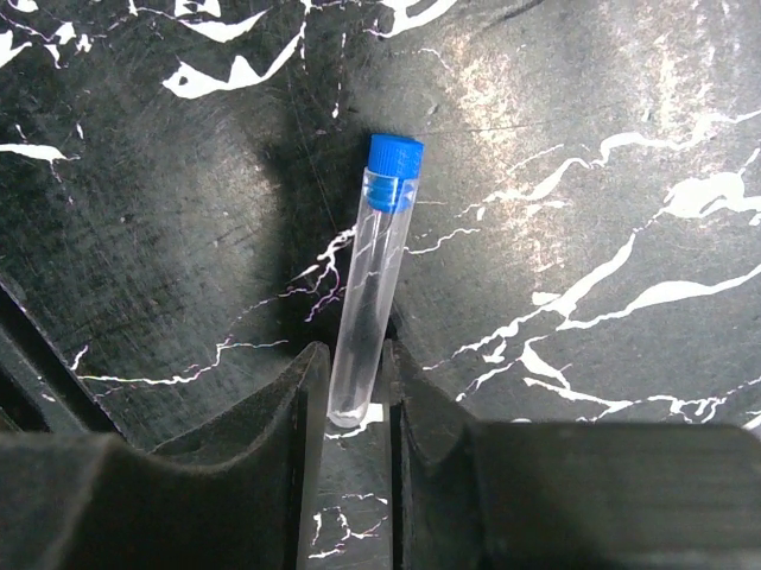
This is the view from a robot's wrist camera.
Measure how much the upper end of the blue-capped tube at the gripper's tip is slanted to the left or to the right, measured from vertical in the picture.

11° right

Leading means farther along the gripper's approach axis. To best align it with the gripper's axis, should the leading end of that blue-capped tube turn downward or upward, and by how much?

Turn it 64° down

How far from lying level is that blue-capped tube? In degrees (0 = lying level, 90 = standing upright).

1°

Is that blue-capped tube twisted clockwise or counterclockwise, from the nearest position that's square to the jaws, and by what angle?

11° CW

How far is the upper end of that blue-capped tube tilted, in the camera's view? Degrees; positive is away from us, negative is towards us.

-25

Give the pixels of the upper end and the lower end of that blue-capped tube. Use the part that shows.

[400, 137] and [345, 427]

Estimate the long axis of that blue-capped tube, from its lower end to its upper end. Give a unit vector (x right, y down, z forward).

x=0.18, y=-0.90, z=-0.40

